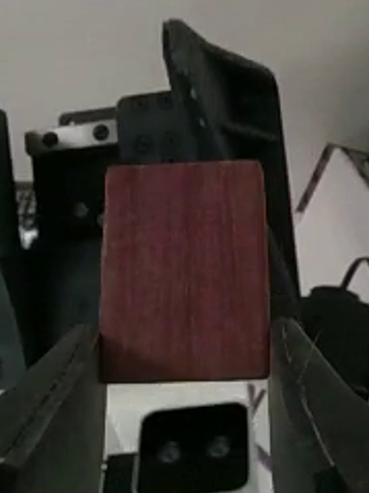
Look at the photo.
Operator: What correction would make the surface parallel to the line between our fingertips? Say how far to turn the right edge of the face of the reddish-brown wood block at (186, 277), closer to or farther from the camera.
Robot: turn it 4° farther from the camera
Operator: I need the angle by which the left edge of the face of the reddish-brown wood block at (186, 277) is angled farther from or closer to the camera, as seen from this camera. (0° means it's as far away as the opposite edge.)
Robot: 7° farther
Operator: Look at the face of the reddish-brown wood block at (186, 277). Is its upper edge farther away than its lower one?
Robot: yep
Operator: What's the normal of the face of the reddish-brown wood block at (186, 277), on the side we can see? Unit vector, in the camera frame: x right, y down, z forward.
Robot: x=-0.12, y=-0.32, z=-0.94
